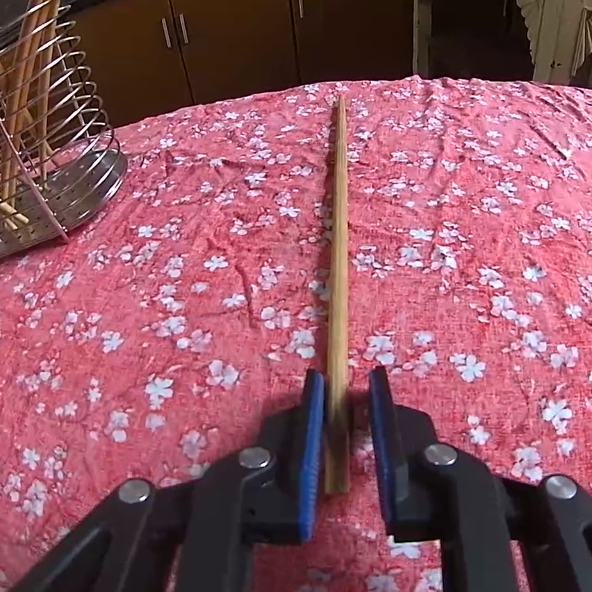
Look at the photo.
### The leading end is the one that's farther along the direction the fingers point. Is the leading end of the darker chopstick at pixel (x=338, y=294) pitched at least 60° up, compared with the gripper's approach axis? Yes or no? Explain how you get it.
Ends: upper (x=340, y=95); lower (x=338, y=494)
Axis, lower to upper (right, down, forward): (0.07, -0.78, 0.62)
Fingers: (0.12, -0.28, 0.95)
Result: no

